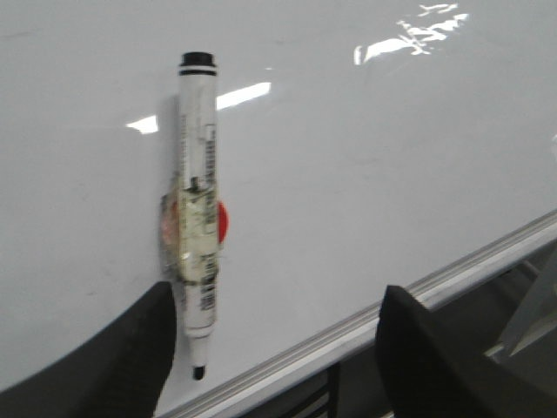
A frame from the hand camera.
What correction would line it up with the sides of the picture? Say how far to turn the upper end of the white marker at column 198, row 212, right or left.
0°
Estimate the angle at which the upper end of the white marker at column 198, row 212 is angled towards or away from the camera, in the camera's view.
Towards by 7°
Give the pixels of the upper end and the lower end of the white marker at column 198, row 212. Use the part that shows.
column 197, row 52 and column 198, row 379
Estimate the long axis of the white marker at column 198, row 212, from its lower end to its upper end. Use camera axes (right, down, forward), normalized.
(0.01, -1.00, -0.10)
